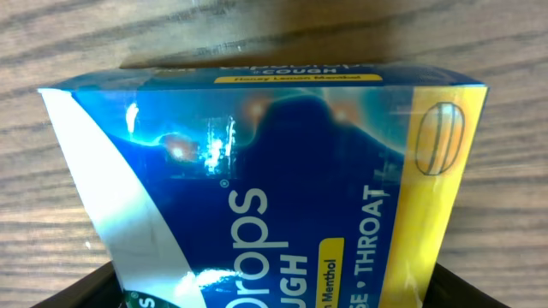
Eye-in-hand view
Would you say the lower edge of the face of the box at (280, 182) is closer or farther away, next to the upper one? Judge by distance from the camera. farther away
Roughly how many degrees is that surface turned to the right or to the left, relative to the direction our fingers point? 2° left
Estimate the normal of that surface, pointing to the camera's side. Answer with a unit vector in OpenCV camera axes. (-0.03, 0.37, -0.93)
